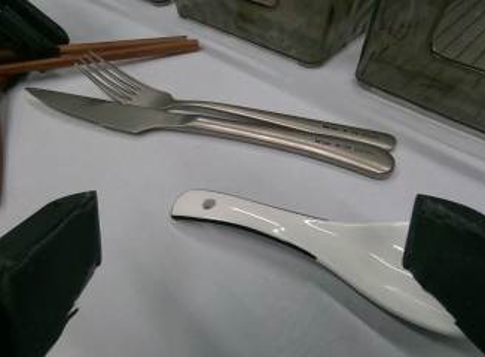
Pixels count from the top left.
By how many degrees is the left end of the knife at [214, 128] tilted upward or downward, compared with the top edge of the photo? upward by 9 degrees
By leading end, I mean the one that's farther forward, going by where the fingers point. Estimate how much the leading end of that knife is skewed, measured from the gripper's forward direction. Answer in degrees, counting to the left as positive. 74
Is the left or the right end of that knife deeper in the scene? the left end
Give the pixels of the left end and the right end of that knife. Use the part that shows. [26, 100] and [396, 156]
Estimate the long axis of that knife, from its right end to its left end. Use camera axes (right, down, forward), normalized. x=-0.97, y=-0.18, z=0.16
